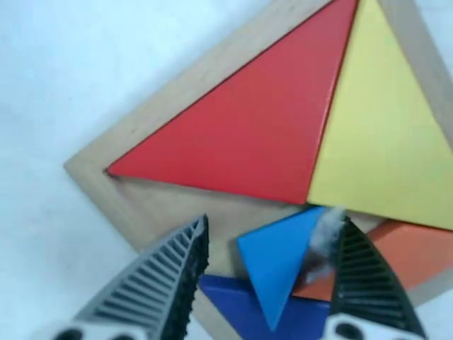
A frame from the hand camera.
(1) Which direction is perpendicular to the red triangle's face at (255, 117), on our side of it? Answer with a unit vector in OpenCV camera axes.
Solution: x=-0.01, y=0.25, z=-0.97
